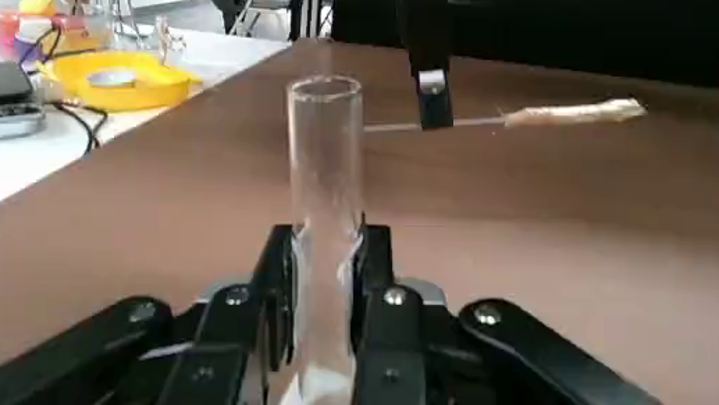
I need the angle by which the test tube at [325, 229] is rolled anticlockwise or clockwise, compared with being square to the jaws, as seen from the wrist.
2° clockwise.
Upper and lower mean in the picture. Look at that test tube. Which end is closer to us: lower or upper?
Upper.
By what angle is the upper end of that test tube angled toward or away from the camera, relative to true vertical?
6° away.
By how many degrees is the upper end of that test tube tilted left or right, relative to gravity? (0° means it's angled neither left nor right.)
3° left.
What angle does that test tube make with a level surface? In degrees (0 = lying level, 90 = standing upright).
83°.
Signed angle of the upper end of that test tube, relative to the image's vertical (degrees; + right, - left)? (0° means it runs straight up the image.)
1
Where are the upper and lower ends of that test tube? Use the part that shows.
[328, 77] and [322, 404]
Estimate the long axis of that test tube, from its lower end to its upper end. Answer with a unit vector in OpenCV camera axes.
x=0.03, y=-0.93, z=-0.36
